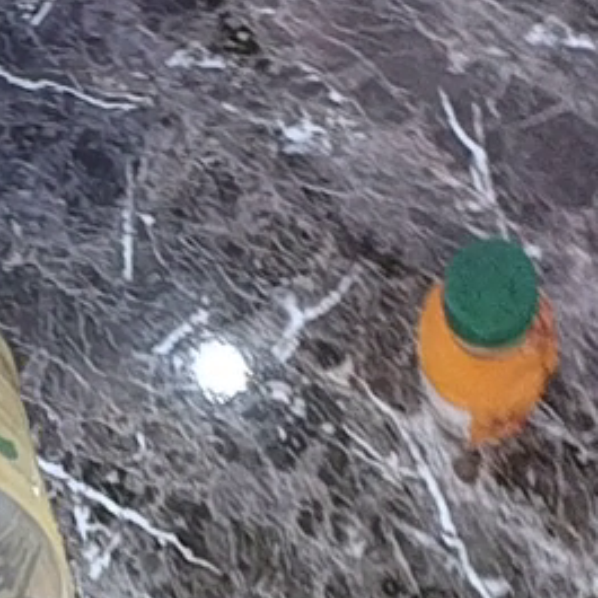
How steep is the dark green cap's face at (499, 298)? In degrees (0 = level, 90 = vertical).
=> 2°.
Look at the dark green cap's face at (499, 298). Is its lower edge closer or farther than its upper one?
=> Closer.
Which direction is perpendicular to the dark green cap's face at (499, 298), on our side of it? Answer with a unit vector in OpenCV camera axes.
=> x=-0.22, y=-0.39, z=-0.90
